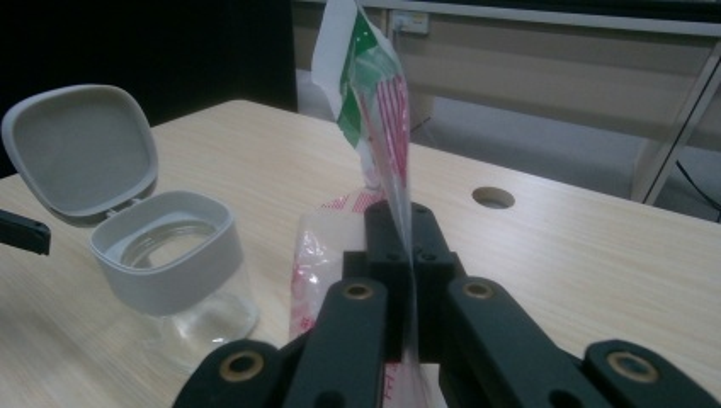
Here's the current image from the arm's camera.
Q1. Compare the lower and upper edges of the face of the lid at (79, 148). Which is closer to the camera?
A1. Upper

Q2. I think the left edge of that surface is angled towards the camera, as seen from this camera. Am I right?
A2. Yes

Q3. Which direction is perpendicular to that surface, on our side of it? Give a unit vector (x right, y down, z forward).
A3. (0.88, 0.29, -0.38)

